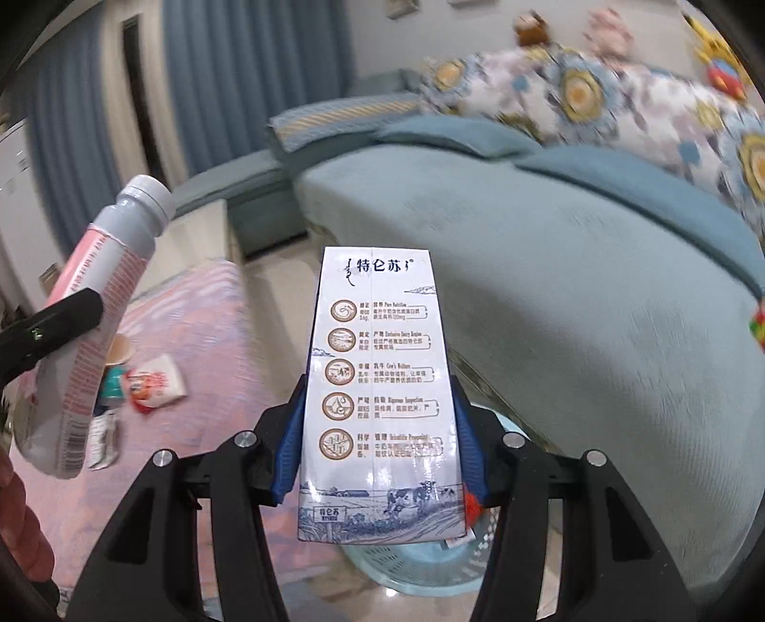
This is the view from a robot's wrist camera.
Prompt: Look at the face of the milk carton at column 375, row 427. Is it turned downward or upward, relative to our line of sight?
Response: Up

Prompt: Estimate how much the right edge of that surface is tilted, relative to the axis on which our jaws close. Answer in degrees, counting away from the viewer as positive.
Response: 2

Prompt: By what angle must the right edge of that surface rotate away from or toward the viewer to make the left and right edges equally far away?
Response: Turn it toward the viewer by 2°

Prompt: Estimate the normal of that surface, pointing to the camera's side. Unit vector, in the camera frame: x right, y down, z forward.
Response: x=0.05, y=-0.61, z=-0.79

